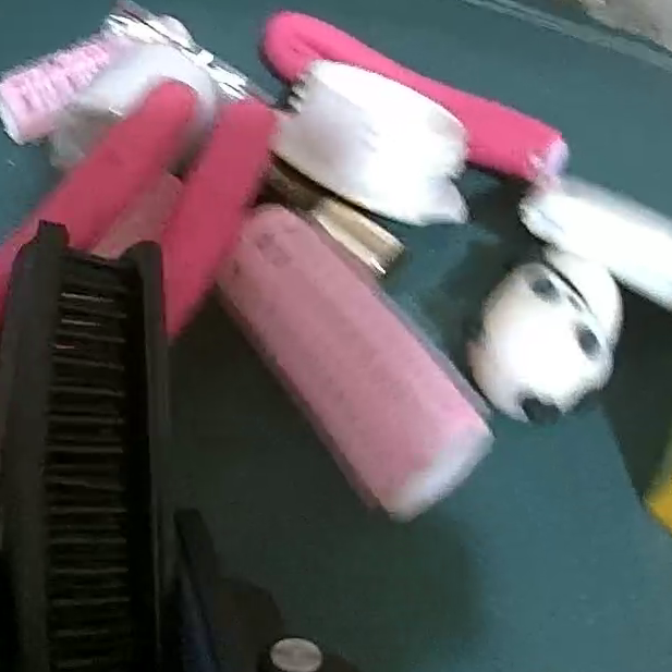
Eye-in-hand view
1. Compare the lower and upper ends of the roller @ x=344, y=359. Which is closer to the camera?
Lower
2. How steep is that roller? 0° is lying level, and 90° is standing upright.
4 degrees
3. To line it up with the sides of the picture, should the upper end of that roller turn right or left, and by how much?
Turn it 38 degrees right
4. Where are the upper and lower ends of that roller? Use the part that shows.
x=236, y=227 and x=445, y=496
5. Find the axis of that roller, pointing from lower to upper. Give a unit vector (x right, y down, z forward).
[-0.58, -0.71, 0.40]
